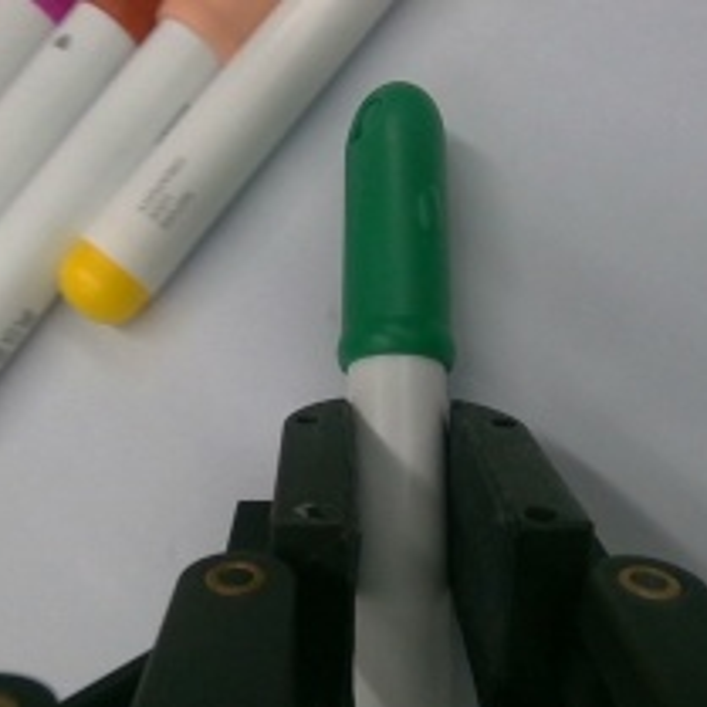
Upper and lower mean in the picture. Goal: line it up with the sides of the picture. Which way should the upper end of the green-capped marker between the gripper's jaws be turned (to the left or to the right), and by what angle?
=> Turn it right by 1°.
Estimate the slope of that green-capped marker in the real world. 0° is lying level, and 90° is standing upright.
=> 3°.
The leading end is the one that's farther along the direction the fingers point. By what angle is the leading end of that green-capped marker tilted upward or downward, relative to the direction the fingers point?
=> Up by 57°.
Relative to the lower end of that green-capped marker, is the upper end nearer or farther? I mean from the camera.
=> Farther.
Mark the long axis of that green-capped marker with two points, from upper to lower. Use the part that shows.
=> (395, 83) and (399, 367)
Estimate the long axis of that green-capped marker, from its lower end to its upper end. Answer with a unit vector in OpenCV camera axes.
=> (0.00, -0.94, 0.35)
